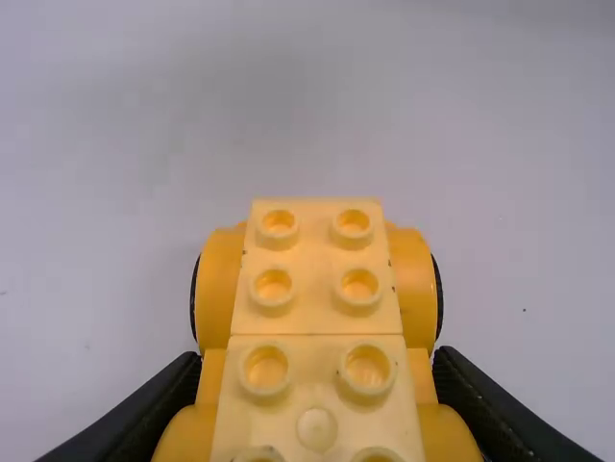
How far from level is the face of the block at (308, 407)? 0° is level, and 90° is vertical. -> 2°
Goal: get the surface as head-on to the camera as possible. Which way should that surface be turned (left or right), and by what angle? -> 0°
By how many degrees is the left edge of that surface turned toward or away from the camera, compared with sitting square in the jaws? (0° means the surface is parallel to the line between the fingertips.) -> 2° toward the camera
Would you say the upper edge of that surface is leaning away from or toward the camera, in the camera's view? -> away from the camera
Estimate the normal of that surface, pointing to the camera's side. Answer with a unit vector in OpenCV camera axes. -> [0.01, -0.66, -0.75]
